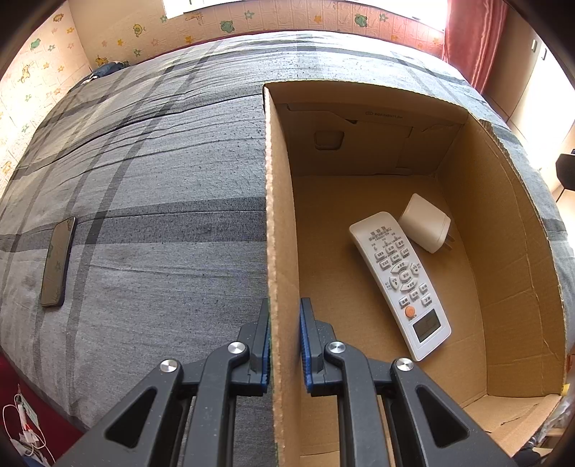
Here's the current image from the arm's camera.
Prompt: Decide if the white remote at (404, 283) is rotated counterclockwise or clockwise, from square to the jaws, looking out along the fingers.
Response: Counterclockwise.

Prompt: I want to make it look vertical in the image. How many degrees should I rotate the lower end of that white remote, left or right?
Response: Turn it 26° left.

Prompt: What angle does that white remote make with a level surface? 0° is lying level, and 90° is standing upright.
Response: 6°.

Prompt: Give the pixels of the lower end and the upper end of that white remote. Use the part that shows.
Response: (434, 353) and (367, 215)

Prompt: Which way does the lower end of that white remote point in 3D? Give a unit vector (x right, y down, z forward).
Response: x=0.41, y=0.84, z=-0.36

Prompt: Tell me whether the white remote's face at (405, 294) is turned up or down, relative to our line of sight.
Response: Up.

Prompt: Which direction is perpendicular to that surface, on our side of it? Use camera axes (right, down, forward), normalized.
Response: x=0.01, y=-0.40, z=-0.92

